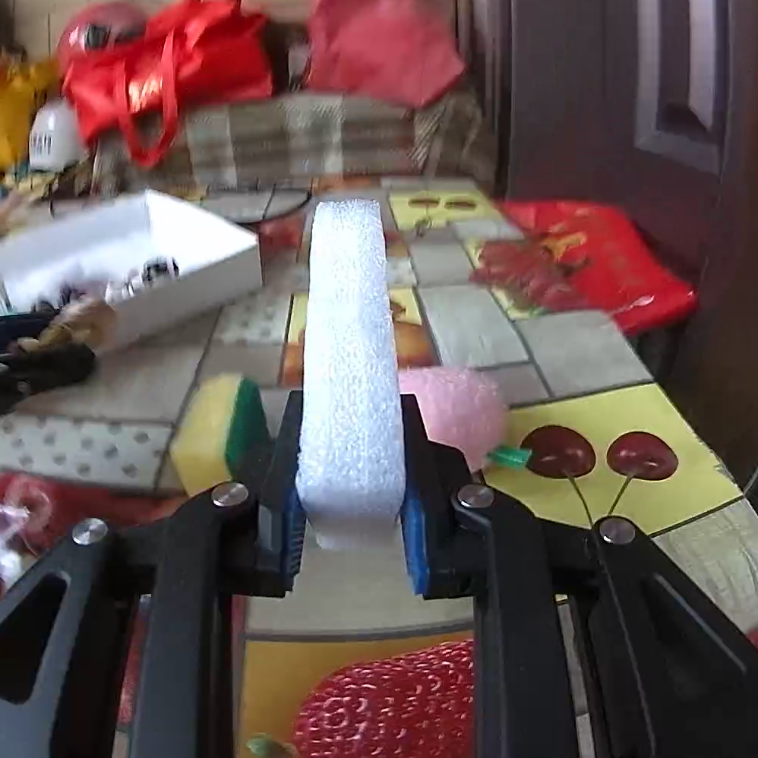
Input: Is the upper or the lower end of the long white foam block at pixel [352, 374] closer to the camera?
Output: The lower end
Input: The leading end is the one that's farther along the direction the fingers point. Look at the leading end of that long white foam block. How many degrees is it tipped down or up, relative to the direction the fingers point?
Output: Up by 32 deg
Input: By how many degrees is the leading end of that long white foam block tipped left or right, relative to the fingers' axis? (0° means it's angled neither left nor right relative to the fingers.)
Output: Left by 3 deg
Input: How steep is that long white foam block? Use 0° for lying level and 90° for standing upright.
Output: 19 deg
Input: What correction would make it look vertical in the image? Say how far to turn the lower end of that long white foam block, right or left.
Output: Turn it left by 3 deg
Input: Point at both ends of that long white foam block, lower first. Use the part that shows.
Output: [360, 547] and [344, 200]
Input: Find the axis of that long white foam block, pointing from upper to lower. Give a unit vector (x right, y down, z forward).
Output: [0.07, 0.85, -0.53]
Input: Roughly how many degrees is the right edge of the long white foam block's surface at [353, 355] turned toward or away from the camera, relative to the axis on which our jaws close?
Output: Toward the camera by 3 deg
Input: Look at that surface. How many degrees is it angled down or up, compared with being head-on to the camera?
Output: Up by 35 deg
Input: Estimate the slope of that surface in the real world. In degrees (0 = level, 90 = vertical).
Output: 19 deg
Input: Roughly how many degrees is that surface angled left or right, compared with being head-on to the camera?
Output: Left by 4 deg
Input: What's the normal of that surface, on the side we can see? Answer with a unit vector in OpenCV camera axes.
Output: [-0.01, -0.53, -0.85]
